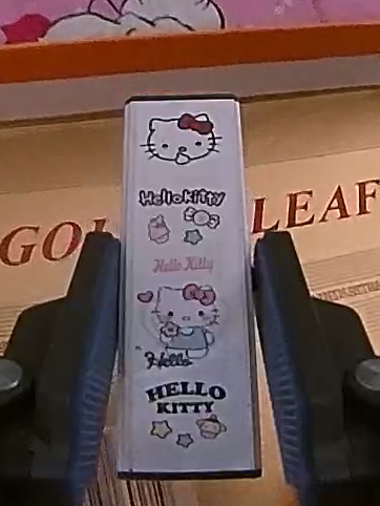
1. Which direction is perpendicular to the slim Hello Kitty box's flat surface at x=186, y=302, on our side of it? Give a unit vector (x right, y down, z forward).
(0.08, -0.32, -0.94)
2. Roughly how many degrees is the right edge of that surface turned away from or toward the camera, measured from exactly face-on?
5° away.
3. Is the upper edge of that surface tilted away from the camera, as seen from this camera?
Yes.
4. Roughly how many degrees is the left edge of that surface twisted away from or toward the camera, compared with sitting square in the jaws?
4° toward.
